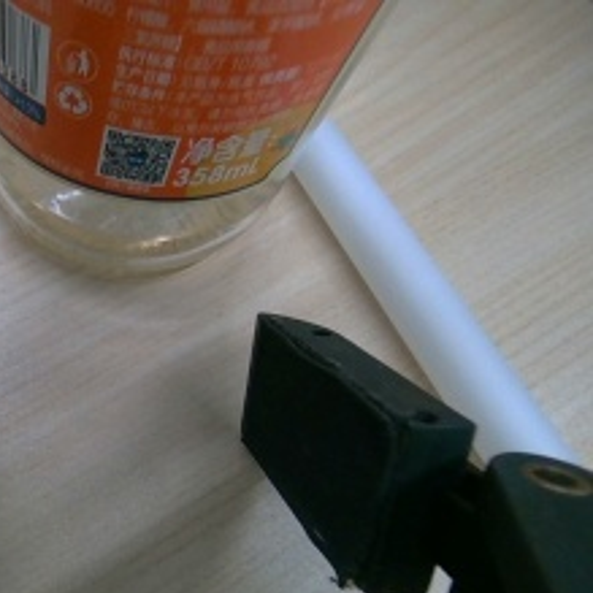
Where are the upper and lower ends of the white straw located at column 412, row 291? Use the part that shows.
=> column 302, row 136 and column 542, row 472
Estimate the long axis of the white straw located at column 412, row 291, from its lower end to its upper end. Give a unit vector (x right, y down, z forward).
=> x=-0.48, y=-0.84, z=0.25
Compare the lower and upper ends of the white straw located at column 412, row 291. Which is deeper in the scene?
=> the upper end
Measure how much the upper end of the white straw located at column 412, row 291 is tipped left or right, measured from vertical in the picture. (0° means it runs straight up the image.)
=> 35° left
